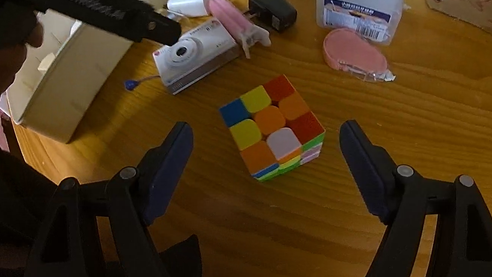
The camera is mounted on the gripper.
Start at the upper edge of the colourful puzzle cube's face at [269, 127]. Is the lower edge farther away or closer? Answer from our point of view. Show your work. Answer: Normal (right, down, forward): [-0.21, -0.30, -0.93]
Result: closer
